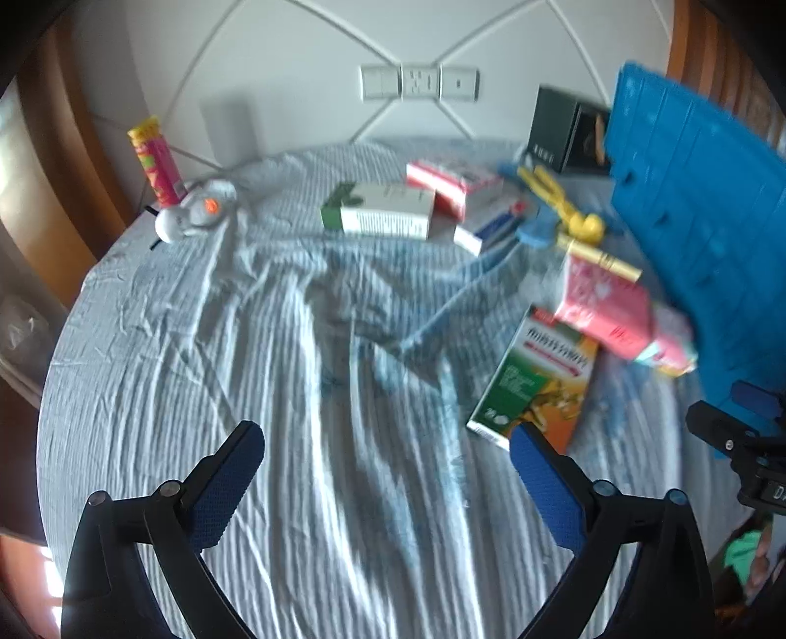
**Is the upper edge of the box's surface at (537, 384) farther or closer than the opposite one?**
farther

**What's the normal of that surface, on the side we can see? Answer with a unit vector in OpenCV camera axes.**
x=-0.01, y=-0.58, z=-0.82

